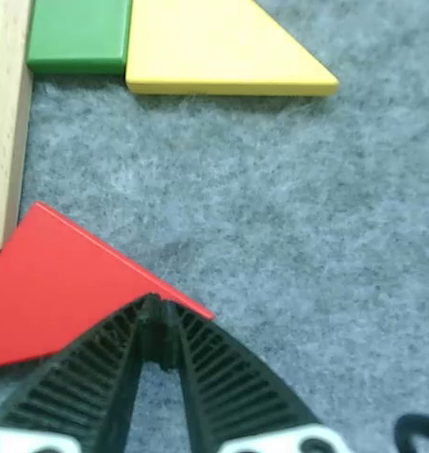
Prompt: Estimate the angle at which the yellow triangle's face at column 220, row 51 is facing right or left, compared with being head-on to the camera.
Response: 2° left

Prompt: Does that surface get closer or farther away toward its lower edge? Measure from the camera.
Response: closer

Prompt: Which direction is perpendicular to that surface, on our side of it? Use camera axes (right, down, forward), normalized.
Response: (-0.03, -0.16, -0.99)

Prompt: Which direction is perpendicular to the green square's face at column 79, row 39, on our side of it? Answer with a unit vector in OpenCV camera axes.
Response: (-0.05, -0.16, -0.99)

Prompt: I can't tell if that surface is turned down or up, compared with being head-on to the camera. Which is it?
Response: up

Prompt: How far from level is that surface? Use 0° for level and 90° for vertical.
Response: 2°

